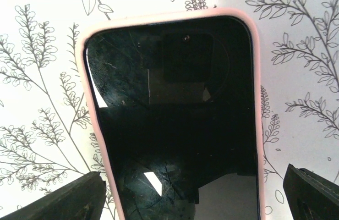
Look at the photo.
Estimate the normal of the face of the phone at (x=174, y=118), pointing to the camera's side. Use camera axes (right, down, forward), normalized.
x=-0.02, y=0.25, z=-0.97
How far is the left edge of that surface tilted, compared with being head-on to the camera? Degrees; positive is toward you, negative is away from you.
0
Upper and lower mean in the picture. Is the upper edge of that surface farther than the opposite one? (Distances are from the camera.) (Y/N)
N
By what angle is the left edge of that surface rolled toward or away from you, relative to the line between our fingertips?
Toward me by 8°.
